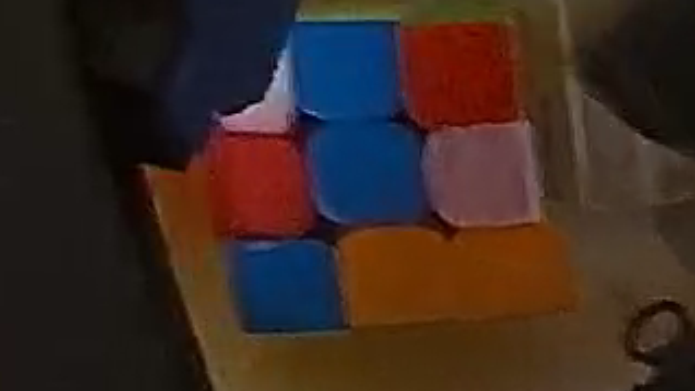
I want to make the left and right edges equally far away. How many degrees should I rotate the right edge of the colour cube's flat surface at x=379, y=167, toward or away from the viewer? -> Turn it away from the viewer by 2 deg
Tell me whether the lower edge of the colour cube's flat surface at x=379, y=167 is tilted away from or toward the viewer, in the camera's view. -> Away from the viewer
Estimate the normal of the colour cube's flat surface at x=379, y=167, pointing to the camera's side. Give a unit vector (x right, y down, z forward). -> [-0.06, 0.24, -0.97]
